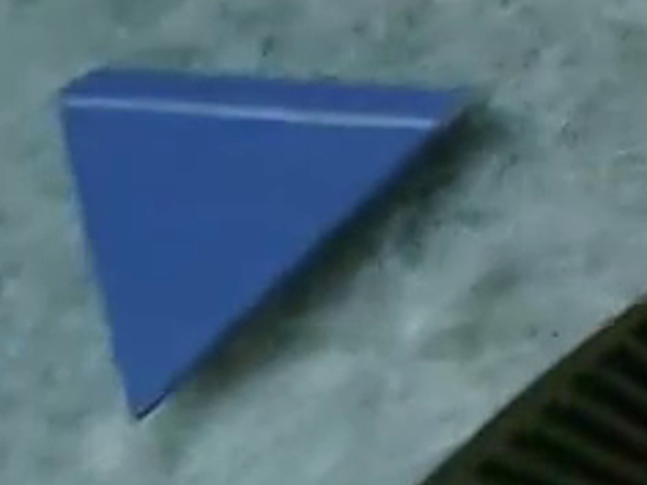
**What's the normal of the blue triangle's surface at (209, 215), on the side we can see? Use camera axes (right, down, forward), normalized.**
x=-0.39, y=0.49, z=-0.78

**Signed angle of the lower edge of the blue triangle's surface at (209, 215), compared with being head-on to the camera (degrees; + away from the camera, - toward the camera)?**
31

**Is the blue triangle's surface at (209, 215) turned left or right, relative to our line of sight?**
left

